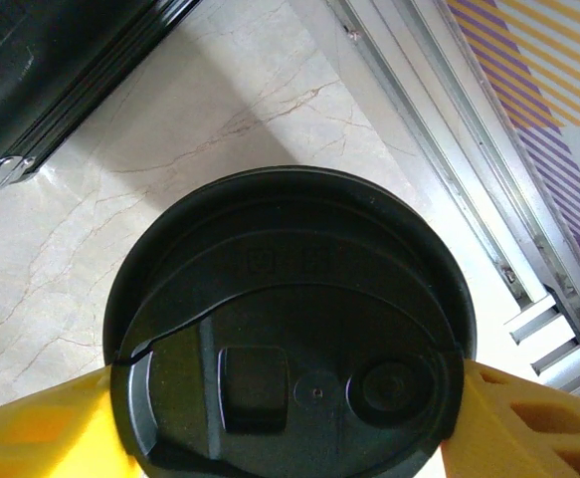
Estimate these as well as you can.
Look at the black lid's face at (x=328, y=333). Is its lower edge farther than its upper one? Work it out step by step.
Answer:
Normal (right, down, forward): [0.00, 0.20, -0.98]
Result: Yes
